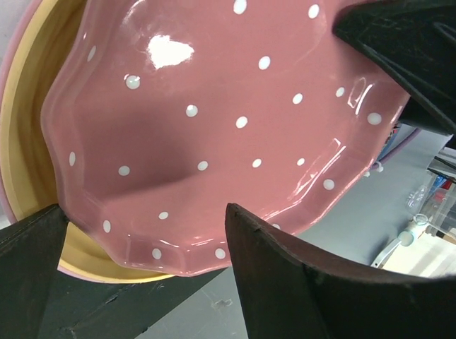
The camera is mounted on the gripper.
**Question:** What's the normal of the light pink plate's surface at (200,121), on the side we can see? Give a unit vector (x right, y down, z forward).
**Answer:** (0.49, 0.51, -0.70)

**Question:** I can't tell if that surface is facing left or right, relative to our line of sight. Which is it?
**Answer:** Right.

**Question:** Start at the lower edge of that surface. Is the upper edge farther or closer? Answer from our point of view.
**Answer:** Closer.

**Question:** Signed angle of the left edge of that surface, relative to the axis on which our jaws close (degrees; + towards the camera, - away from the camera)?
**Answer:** 19

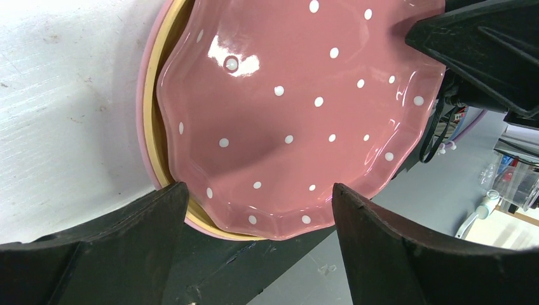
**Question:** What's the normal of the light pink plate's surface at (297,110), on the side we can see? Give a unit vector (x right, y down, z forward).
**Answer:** (0.41, 0.43, -0.80)

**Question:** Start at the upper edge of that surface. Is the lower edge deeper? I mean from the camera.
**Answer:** Yes.

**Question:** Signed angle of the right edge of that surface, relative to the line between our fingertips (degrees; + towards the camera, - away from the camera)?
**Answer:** -25

